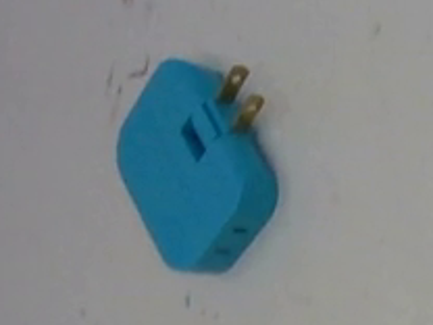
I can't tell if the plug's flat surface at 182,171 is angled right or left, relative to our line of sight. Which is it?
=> left
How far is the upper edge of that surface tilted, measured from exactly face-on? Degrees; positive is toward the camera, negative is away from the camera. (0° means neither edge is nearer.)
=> -8
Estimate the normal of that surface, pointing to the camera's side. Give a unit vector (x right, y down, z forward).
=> [-0.79, -0.09, -0.61]
